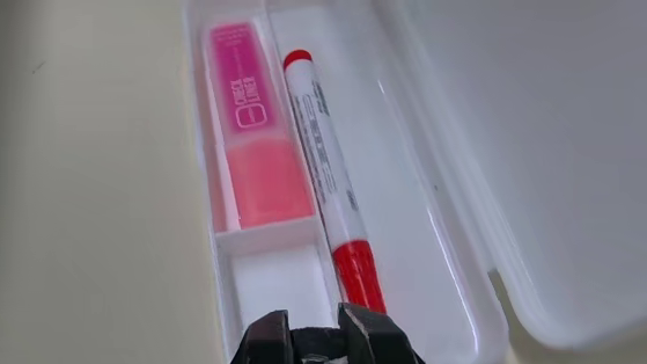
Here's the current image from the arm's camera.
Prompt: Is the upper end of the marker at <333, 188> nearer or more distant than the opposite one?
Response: more distant

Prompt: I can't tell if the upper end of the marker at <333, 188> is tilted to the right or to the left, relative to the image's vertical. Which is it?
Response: left

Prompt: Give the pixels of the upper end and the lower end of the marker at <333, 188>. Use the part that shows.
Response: <295, 49> and <368, 317>

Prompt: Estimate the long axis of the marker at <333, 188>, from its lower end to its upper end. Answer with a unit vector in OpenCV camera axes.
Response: x=-0.23, y=-0.82, z=0.52

